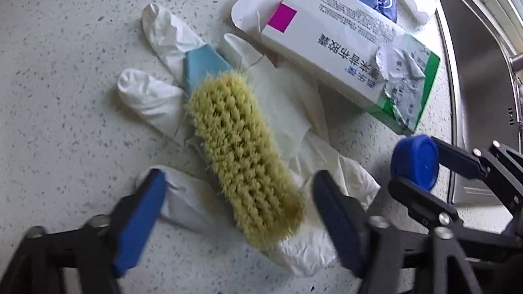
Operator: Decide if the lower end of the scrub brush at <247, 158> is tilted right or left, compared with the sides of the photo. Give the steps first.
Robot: Ends: lower <283, 240>; upper <211, 75>
Result: right
